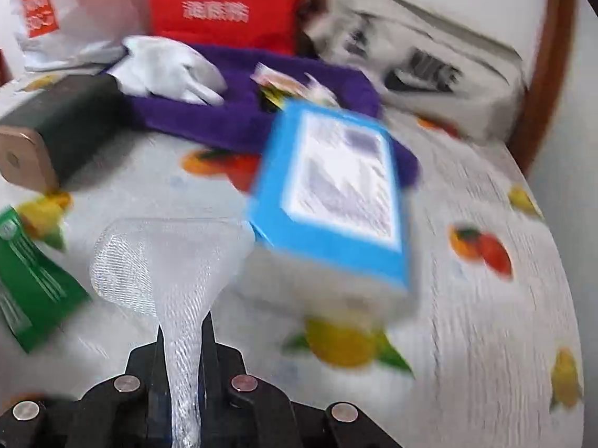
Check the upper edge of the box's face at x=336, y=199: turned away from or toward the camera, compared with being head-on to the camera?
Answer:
Away
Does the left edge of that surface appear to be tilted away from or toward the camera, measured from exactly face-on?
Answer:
Toward
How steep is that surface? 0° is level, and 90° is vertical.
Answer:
2°
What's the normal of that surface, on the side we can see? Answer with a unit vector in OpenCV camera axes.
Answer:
x=0.21, y=-0.65, z=-0.73
